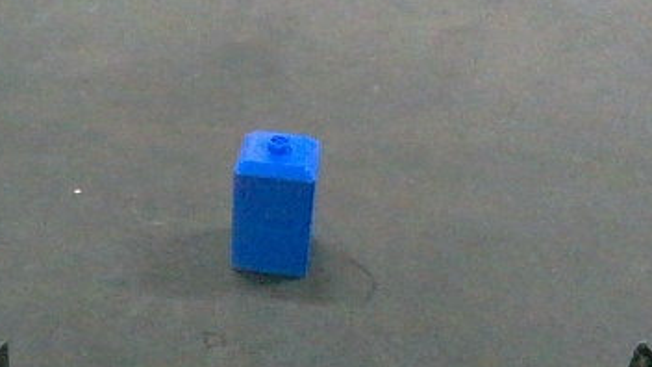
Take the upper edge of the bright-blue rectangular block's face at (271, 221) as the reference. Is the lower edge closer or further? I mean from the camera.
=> Further
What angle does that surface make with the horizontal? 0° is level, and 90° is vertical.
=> 88°
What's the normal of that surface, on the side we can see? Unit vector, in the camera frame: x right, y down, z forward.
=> [-0.07, 0.54, -0.84]
